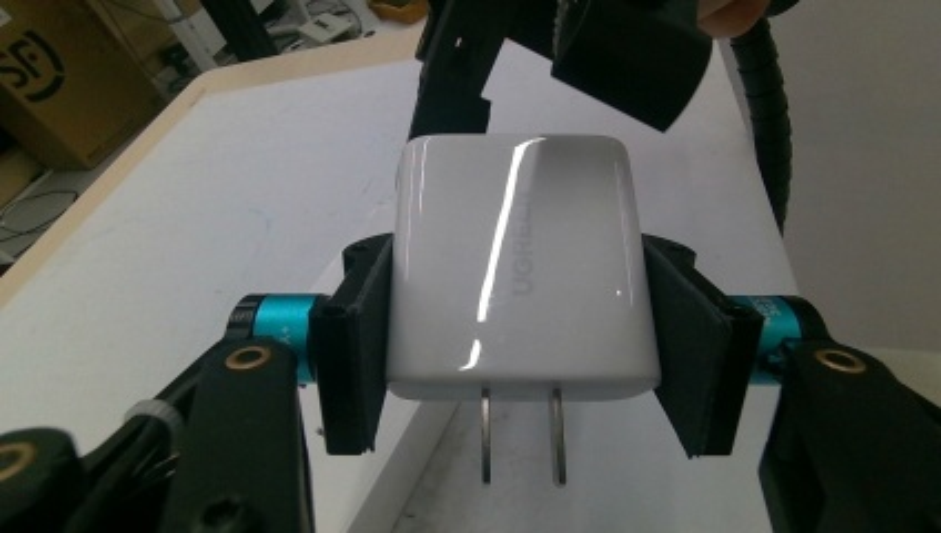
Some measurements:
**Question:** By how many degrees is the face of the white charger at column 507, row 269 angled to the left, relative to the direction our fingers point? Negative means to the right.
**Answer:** 2

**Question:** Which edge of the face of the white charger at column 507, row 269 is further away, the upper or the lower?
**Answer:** Upper.

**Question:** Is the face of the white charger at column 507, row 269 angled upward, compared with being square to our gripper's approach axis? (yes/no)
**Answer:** Yes.

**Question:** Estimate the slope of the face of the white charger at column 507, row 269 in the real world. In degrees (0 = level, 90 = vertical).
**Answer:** 24 degrees.

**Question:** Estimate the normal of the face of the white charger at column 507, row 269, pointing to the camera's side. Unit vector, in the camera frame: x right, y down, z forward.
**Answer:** x=-0.03, y=-0.34, z=-0.94

